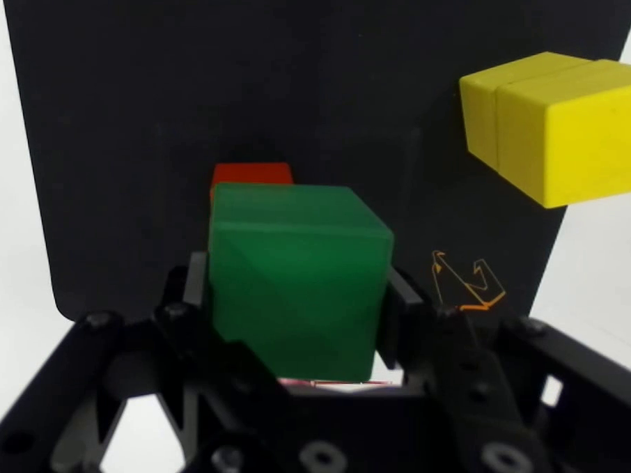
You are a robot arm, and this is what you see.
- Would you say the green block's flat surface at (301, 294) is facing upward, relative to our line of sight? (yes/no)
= no
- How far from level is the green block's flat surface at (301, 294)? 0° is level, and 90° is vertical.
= 12 deg
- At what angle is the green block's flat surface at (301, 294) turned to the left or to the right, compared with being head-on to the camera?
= 5 deg to the right
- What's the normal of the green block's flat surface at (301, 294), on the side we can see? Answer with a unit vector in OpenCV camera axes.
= (0.10, 0.28, -0.95)
